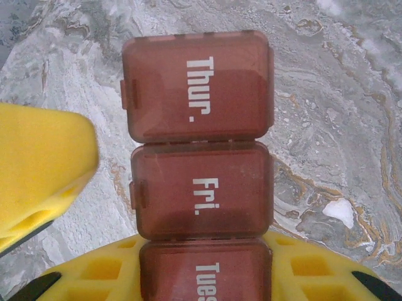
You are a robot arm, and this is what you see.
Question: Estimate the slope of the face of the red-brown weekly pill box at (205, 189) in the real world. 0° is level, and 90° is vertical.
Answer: 29°

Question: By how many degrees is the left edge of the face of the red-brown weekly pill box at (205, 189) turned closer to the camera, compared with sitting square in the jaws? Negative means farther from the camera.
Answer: -2

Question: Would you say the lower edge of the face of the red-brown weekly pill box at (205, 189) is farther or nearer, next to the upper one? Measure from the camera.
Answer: farther

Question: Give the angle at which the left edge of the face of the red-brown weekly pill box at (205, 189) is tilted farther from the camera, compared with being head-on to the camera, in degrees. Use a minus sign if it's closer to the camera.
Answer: 2

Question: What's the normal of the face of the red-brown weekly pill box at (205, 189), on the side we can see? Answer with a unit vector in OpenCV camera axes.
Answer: x=-0.04, y=0.16, z=-0.99

